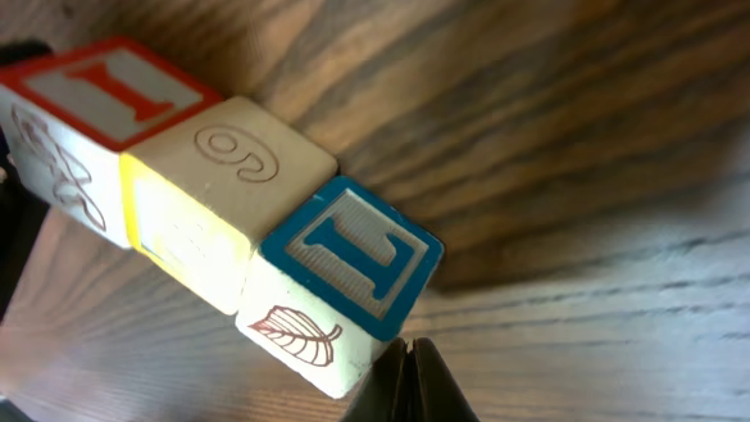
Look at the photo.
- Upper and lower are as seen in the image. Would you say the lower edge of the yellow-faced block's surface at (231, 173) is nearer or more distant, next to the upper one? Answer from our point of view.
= nearer
